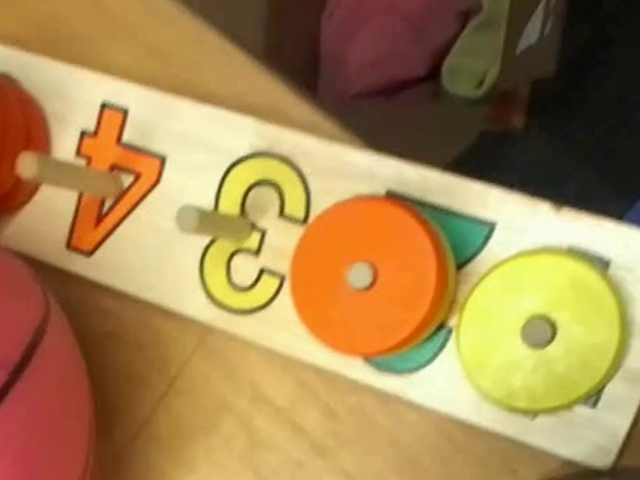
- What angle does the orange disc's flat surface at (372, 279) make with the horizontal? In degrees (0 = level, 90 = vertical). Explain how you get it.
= Normal (right, down, forward): [-0.32, -0.05, -0.94]
Up: [-0.33, -0.06, -0.94]
Result: 1 degree
